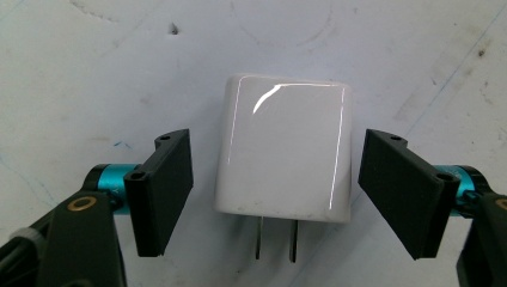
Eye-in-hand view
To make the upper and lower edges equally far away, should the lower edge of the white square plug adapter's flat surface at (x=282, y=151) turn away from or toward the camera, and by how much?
Turn it away from the camera by 6 deg.
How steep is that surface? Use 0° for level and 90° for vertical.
3 deg.
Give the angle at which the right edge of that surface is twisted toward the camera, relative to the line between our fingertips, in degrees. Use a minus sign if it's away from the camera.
-1
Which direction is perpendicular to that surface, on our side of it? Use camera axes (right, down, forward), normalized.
x=0.02, y=-0.14, z=-0.99
